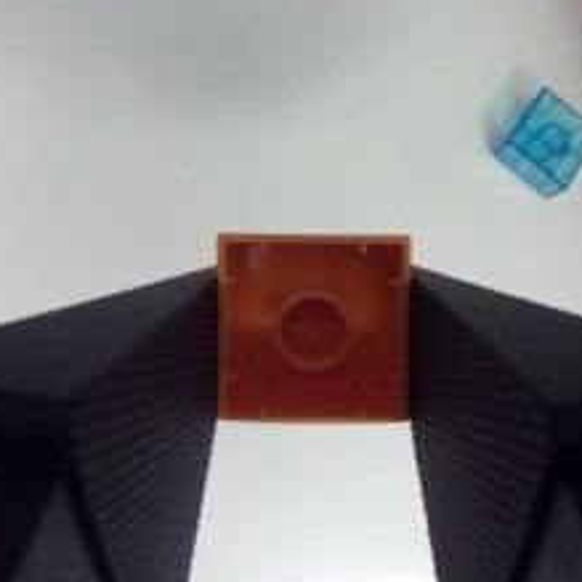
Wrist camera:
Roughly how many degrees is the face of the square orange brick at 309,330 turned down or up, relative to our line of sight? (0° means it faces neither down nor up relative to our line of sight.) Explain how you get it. Normal (right, down, forward): (-0.05, 0.09, -0.99)
Result: down by 9 degrees
